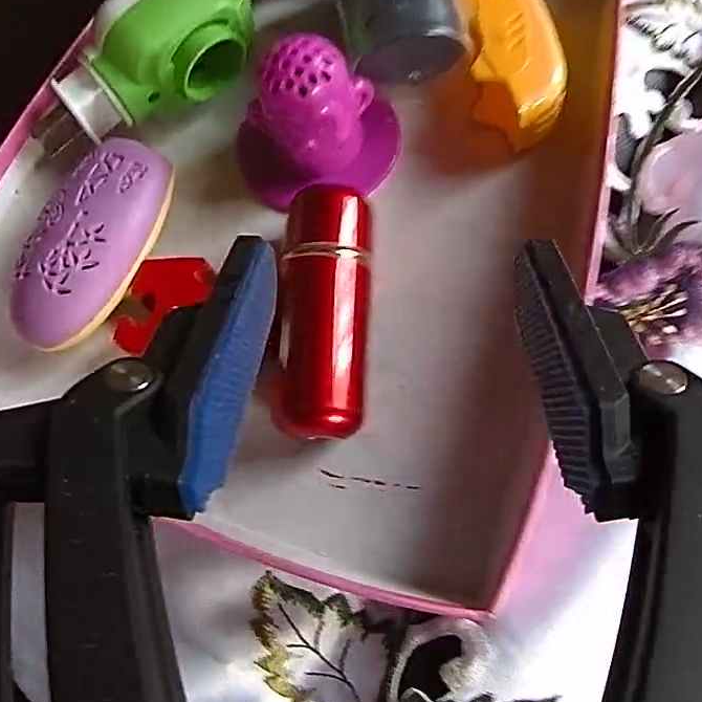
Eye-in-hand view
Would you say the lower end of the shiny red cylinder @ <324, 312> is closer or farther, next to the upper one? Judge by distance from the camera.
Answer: Closer
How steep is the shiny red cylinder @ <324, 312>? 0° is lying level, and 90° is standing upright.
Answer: 3 deg
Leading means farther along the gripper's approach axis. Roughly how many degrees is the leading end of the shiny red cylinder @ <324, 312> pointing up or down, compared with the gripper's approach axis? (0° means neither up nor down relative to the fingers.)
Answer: 37 deg up
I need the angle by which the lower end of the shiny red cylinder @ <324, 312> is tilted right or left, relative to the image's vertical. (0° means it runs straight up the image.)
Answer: 4 deg left
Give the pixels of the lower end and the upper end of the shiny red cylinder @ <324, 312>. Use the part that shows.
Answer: <317, 438> and <333, 184>
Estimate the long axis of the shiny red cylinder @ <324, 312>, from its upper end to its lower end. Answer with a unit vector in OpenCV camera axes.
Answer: (-0.04, 0.97, -0.24)
